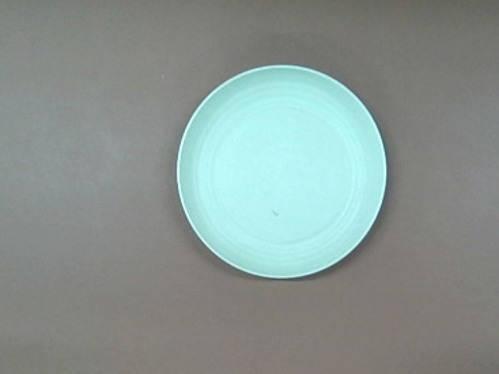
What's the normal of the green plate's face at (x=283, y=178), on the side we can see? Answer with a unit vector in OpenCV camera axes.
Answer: [-0.09, -0.08, -0.99]
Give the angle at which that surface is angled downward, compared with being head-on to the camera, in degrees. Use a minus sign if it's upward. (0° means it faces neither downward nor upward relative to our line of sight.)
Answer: -6
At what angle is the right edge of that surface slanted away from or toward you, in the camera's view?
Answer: toward me by 1°
